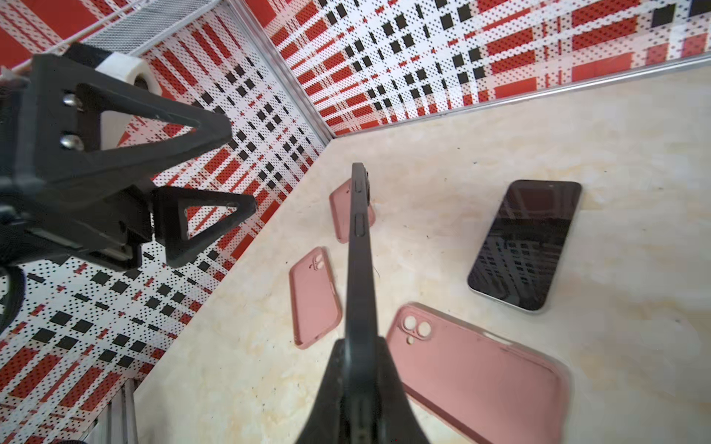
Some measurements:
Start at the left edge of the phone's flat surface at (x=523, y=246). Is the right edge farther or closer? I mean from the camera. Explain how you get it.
Normal (right, down, forward): [-0.55, -0.60, -0.57]
Result: closer
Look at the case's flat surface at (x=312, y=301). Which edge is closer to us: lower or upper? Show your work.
Normal (right, down, forward): [-0.52, -0.62, -0.59]
Result: lower
